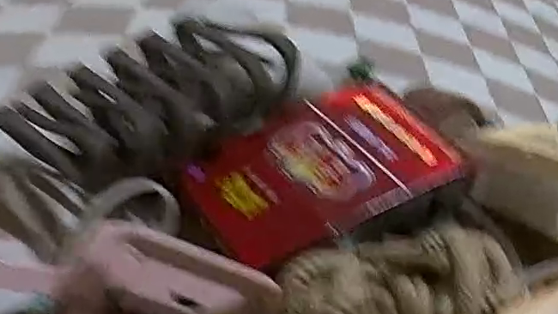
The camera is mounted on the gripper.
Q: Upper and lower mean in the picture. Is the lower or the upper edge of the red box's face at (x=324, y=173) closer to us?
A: lower
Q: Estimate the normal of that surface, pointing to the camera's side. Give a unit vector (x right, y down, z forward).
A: [-0.07, -0.69, -0.72]
